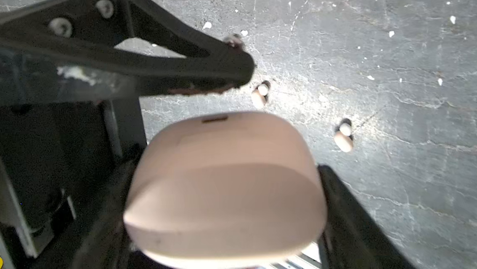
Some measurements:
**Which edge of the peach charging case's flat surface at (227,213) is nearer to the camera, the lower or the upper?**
Upper.

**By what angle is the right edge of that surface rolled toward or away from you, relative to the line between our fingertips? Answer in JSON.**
{"direction": "toward", "degrees": 1}

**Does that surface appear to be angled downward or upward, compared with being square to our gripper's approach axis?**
Up.

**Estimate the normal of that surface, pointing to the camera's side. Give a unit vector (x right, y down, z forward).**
[0.01, 0.44, -0.90]

